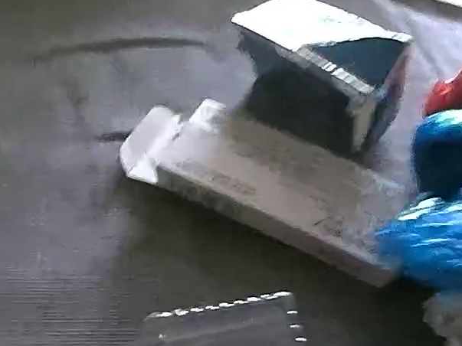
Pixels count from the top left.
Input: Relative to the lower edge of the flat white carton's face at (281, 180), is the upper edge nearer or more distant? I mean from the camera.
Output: More distant
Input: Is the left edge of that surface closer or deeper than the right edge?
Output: Closer
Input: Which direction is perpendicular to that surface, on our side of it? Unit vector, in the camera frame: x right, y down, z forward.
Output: (0.19, -0.59, -0.79)
